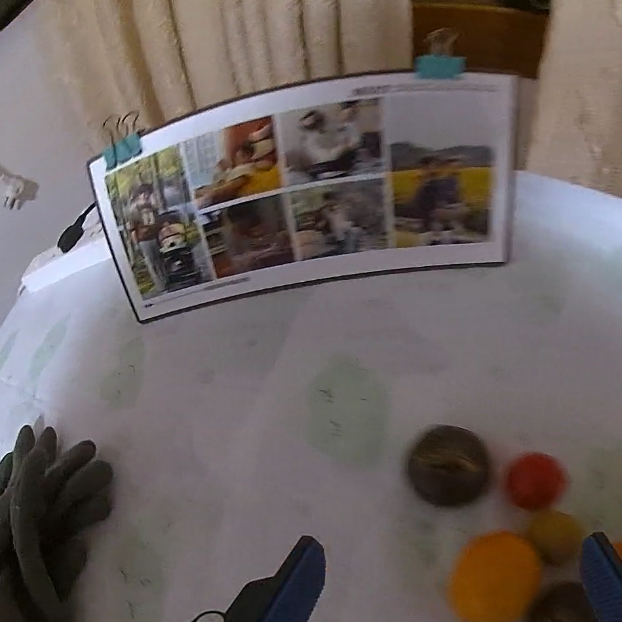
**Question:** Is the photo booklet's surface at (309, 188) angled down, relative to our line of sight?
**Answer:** Yes.

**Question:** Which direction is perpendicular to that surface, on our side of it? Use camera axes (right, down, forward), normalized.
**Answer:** (-0.10, 0.49, -0.86)

